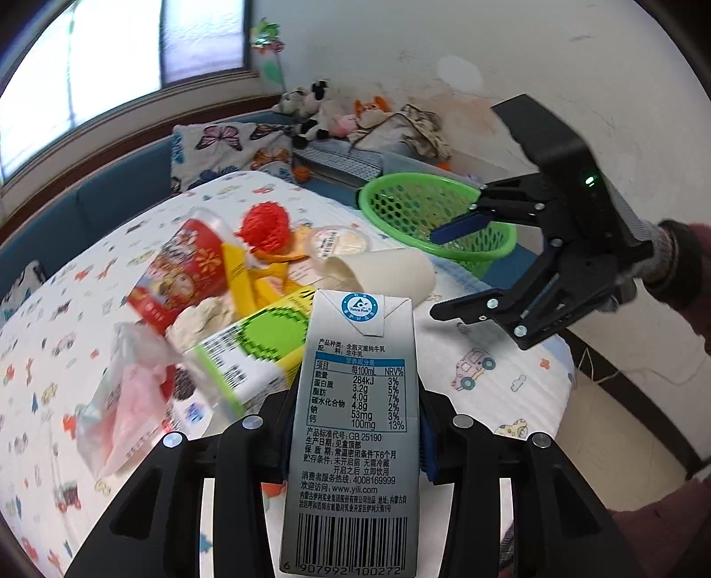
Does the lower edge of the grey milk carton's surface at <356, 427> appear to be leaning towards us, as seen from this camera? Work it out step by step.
Normal (right, down, forward): [0.07, -0.63, -0.78]
Result: Yes.
